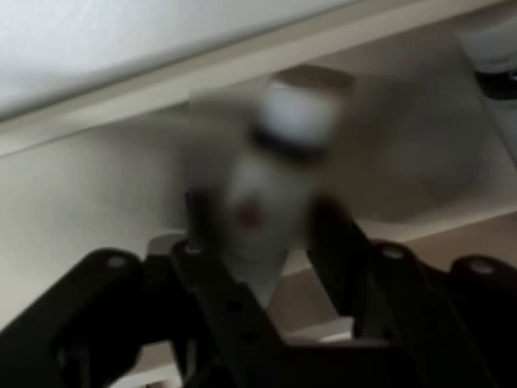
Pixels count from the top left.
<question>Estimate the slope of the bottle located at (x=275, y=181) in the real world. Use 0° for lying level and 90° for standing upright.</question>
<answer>7 degrees.</answer>
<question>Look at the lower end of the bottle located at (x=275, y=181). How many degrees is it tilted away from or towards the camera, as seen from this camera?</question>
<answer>13 degrees away.</answer>
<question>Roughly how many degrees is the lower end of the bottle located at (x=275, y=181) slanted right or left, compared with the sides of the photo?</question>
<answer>19 degrees left.</answer>
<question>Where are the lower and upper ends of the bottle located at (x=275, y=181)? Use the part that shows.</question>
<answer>(x=236, y=295) and (x=315, y=65)</answer>
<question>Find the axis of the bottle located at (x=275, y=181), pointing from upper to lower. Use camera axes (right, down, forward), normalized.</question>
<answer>(-0.31, 0.92, 0.24)</answer>
